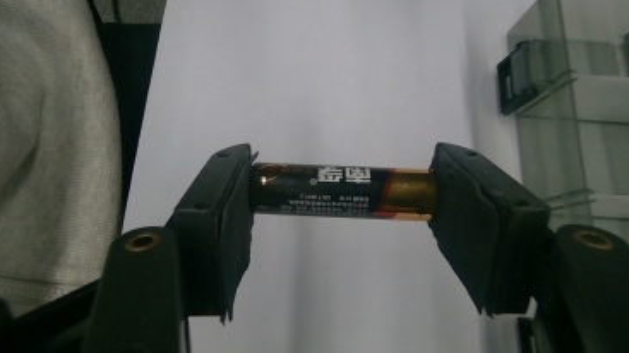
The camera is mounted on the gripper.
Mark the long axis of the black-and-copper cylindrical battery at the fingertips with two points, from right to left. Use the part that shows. (434, 198) and (250, 188)
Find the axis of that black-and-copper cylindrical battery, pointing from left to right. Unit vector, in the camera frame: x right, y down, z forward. [1.00, 0.06, -0.02]
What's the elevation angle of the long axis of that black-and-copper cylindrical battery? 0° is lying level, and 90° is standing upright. 4°
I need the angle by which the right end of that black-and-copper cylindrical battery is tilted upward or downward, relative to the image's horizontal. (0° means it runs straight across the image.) downward by 3°
